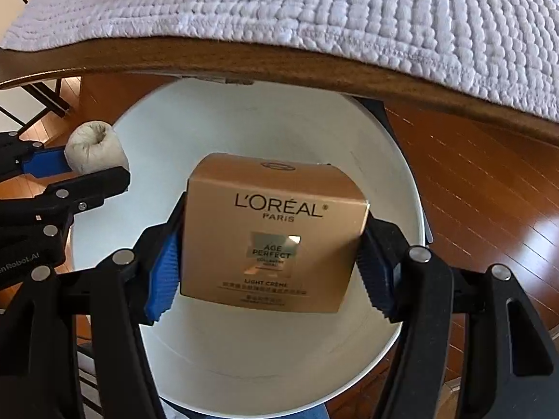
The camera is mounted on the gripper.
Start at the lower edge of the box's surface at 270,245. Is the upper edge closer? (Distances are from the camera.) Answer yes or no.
yes
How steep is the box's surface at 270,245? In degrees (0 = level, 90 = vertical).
30 deg
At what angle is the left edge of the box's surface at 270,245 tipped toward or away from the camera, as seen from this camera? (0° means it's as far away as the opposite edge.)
toward the camera by 1 deg
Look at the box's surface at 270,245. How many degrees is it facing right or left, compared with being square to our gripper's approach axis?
right by 1 deg
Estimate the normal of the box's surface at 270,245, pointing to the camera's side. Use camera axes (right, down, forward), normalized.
(0.04, 0.29, -0.96)
